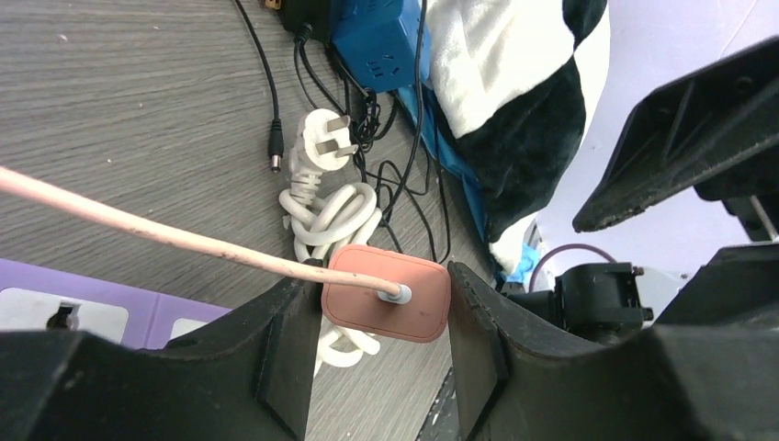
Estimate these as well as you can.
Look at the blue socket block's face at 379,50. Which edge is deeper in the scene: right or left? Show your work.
Normal (right, down, forward): x=-0.15, y=0.83, z=-0.54
Result: The left edge

